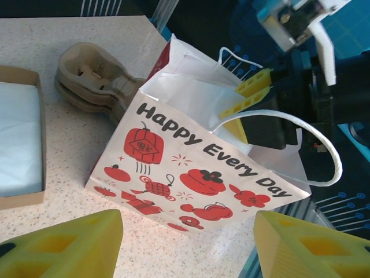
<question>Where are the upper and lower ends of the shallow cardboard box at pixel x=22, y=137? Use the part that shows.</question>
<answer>x=21, y=67 and x=22, y=206</answer>
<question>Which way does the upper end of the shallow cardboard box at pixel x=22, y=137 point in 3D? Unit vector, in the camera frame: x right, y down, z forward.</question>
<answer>x=-0.29, y=-0.87, z=0.39</answer>
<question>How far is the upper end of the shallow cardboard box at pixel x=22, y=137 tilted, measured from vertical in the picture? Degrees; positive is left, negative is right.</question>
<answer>0</answer>
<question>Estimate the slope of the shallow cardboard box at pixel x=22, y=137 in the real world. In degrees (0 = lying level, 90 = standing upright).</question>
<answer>1°</answer>
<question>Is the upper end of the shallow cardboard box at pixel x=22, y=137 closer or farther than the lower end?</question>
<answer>Farther</answer>
